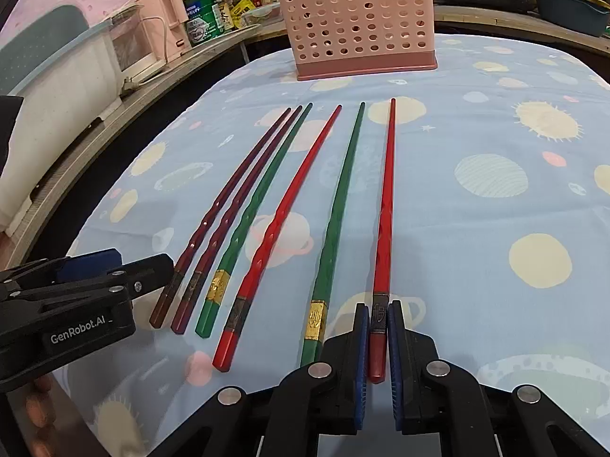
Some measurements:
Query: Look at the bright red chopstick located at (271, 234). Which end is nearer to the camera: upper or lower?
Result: lower
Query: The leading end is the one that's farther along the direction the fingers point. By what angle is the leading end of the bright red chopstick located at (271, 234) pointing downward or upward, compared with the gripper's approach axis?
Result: 38 degrees up
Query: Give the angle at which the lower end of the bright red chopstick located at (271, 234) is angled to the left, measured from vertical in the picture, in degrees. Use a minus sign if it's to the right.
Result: 25
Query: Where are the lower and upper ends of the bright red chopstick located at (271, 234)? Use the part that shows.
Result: (219, 370) and (340, 105)
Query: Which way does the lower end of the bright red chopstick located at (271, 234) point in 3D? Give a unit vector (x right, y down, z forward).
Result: [-0.31, 0.76, -0.57]
